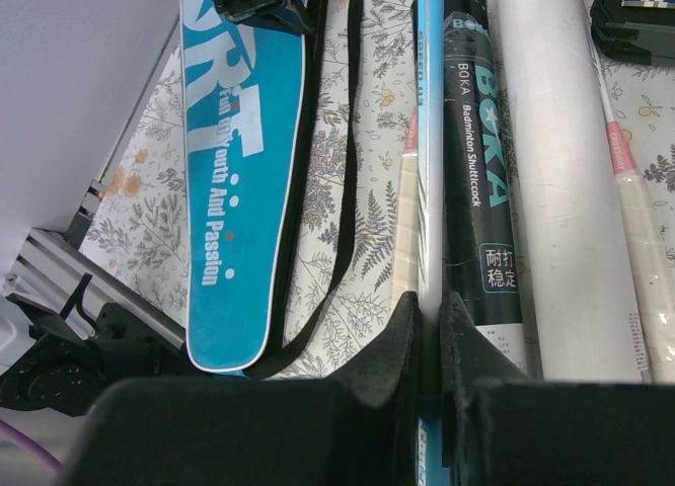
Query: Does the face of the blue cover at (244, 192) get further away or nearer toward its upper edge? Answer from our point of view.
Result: Further away
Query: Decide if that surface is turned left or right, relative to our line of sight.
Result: Left
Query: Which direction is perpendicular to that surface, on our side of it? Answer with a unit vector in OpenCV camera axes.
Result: [-0.54, -0.21, -0.82]
